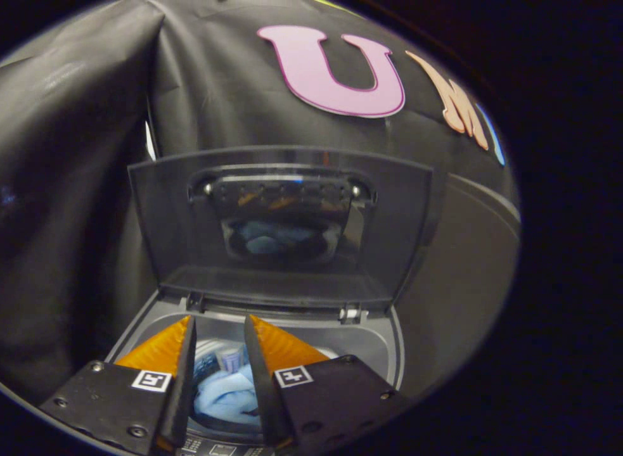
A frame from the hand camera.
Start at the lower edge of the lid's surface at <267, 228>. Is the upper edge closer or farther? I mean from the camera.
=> Closer.
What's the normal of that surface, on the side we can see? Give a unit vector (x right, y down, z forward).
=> x=0.06, y=0.46, z=-0.89
